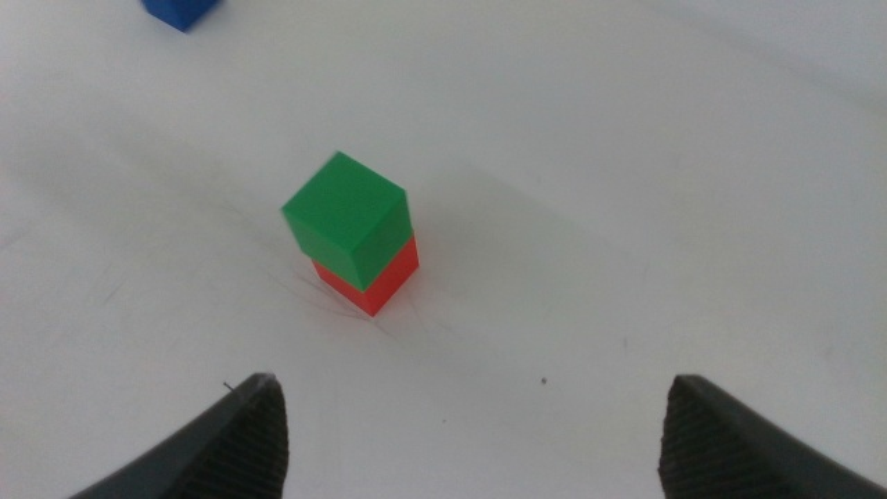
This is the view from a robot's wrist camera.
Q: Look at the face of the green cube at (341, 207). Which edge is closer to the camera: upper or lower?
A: The lower edge
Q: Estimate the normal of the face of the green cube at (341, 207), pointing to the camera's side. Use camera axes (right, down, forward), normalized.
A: x=0.04, y=-0.42, z=-0.91
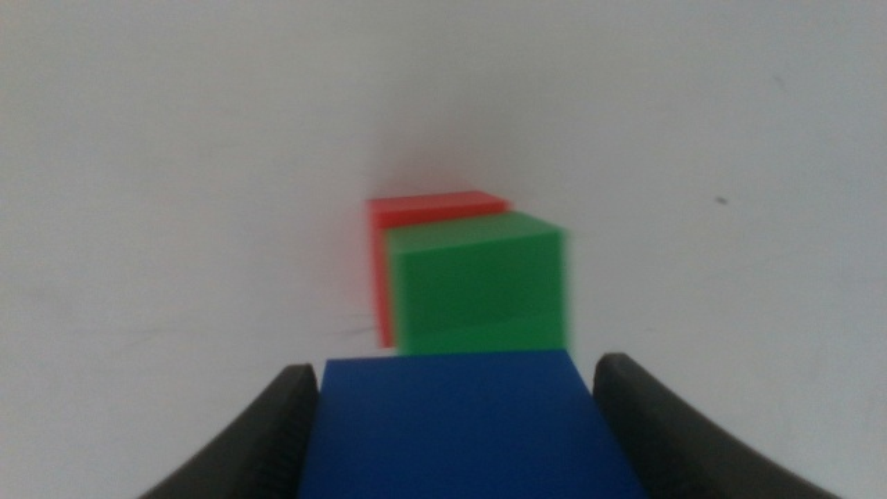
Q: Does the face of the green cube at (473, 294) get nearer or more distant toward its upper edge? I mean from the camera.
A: Nearer
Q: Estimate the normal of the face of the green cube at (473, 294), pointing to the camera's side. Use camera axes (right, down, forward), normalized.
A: x=0.22, y=0.18, z=-0.96
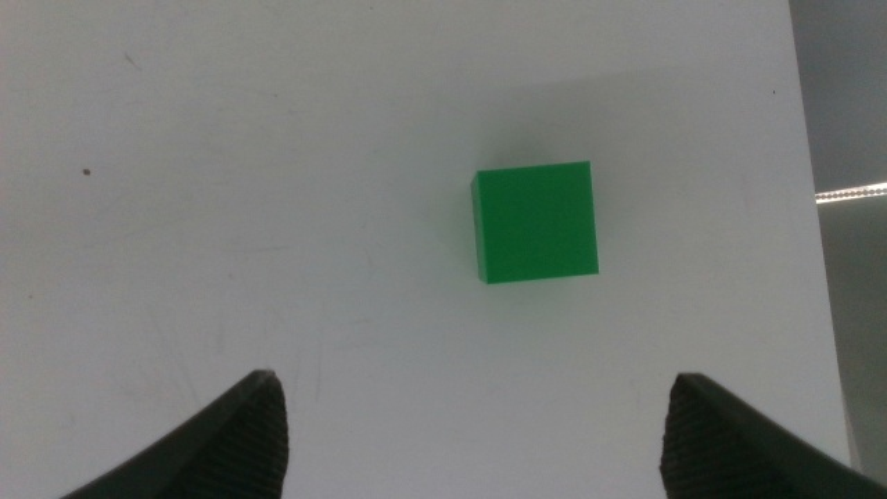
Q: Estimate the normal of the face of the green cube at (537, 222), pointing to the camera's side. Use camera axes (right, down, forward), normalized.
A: x=0.03, y=0.02, z=-1.00
